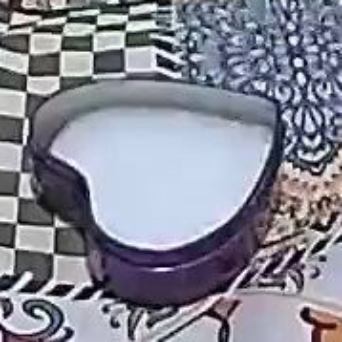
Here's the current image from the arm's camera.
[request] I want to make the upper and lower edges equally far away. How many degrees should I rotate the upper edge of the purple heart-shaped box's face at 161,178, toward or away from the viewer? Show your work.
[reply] Normal (right, down, forward): [-0.04, -0.71, -0.70]
Result: turn it 45° toward the viewer
